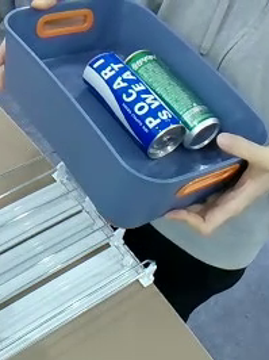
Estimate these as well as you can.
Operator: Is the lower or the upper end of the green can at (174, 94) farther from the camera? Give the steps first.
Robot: Ends: lower (213, 139); upper (134, 51)
Axis, upper to lower (right, down, forward): [0.54, 0.74, -0.40]
Result: upper
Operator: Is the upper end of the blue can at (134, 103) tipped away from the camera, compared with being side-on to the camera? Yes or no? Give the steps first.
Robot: Ends: upper (91, 59); lower (175, 148)
Axis, lower to upper (right, down, forward): [-0.57, -0.72, 0.39]
Result: yes
